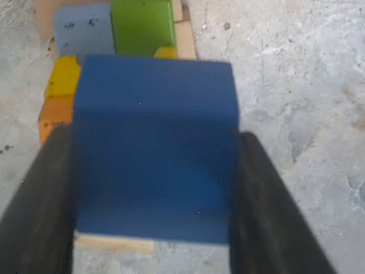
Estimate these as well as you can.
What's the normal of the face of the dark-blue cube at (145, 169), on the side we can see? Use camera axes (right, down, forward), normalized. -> [0.02, 0.59, -0.81]
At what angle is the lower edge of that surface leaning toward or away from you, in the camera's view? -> away from me by 39°
